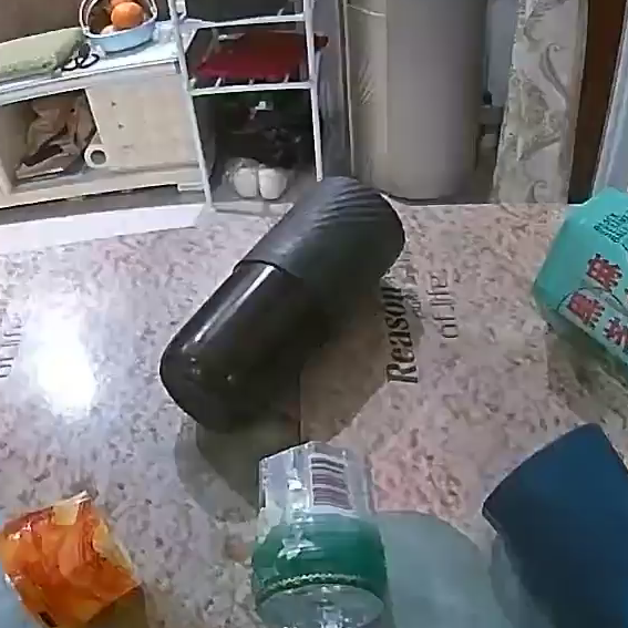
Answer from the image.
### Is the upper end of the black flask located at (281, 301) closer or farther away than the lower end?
Farther away.

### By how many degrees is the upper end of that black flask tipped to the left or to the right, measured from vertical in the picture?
Right by 40°.

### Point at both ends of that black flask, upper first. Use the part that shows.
(376, 188) and (188, 416)

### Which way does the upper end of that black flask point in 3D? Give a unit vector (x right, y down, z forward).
[0.55, -0.70, 0.45]

